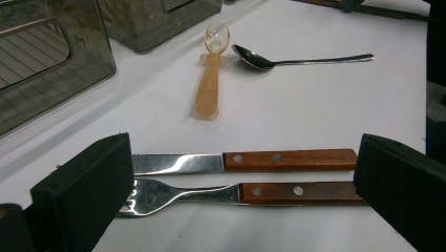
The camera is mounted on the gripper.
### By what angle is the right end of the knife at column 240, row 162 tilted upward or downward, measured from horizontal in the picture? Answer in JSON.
{"direction": "up", "degrees": 1}

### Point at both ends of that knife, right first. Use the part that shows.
column 356, row 160 and column 131, row 165

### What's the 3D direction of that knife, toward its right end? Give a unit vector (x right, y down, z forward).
x=1.00, y=-0.01, z=0.06

